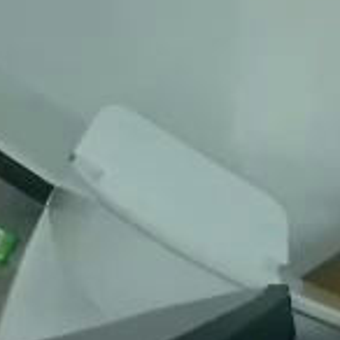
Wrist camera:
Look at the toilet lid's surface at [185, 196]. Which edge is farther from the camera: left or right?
The right edge

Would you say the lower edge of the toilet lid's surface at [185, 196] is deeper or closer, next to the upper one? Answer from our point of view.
Closer

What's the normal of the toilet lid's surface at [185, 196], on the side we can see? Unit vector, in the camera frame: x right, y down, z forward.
(0.51, -0.50, -0.70)

